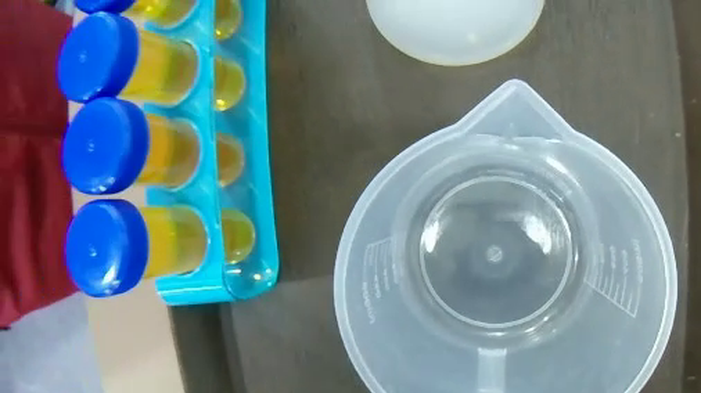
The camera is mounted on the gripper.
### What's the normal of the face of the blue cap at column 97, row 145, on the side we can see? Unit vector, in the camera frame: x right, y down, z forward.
(-0.14, -0.03, -0.99)

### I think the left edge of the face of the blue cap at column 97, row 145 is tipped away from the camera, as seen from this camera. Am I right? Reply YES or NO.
YES

